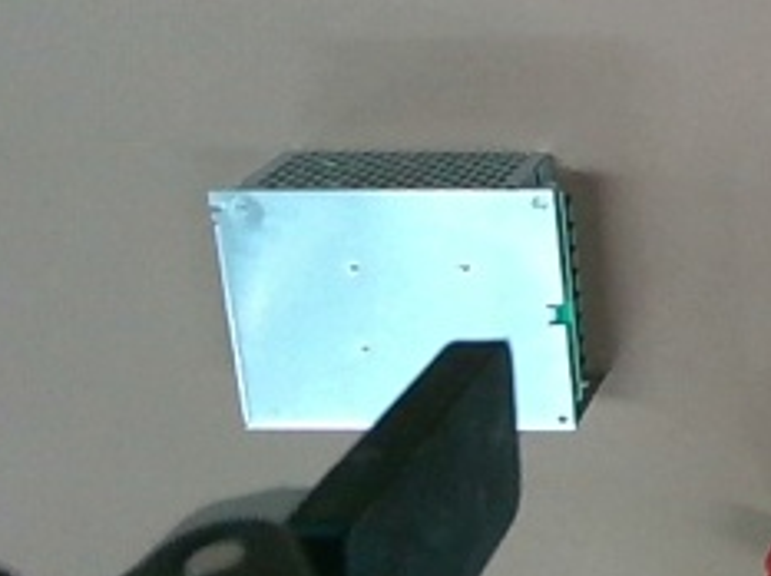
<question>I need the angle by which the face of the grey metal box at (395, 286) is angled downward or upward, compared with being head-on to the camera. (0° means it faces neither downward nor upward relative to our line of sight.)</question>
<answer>27° down</answer>
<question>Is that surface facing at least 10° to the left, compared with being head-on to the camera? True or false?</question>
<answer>true</answer>
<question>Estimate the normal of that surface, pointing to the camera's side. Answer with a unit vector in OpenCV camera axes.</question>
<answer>(-0.40, 0.42, -0.82)</answer>
